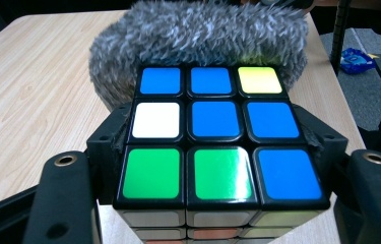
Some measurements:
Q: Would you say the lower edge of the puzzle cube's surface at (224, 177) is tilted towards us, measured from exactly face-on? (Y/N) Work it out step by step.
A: Normal (right, down, forward): [-0.01, -0.58, -0.82]
Result: Y
